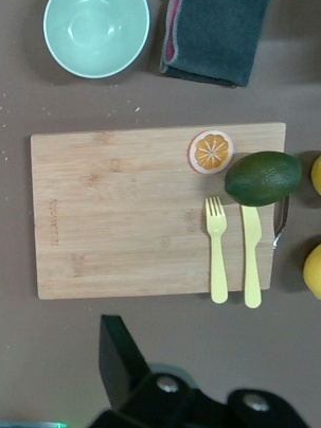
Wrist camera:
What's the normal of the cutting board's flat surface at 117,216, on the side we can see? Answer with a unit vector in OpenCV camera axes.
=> [0.29, 0.32, -0.90]
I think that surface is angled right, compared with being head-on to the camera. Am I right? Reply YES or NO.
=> YES
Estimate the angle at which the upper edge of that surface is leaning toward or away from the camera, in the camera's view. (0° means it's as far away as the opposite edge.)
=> Toward the camera by 20 degrees
